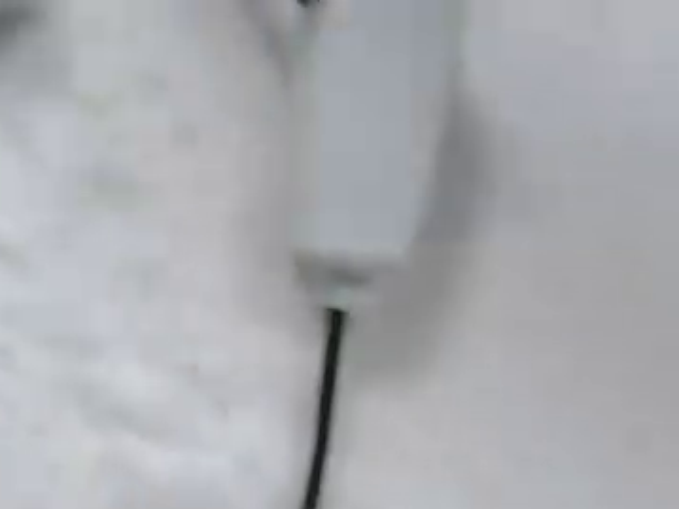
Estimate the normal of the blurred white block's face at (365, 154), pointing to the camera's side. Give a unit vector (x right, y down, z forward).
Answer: x=-0.04, y=0.05, z=-1.00
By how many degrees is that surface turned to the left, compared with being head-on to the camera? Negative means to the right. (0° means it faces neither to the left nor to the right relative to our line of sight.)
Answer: 1
